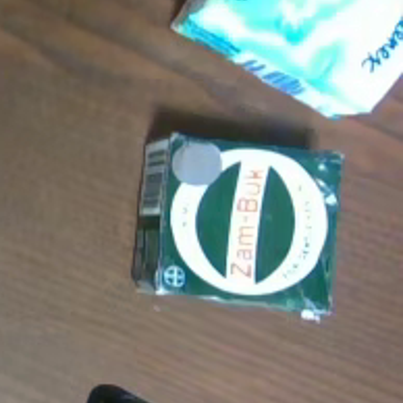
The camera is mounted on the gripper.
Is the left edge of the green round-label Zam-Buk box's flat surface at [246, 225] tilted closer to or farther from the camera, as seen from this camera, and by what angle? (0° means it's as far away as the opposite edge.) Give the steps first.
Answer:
Normal (right, down, forward): [0.44, -0.03, -0.90]
Result: Closer to the camera by 28°.
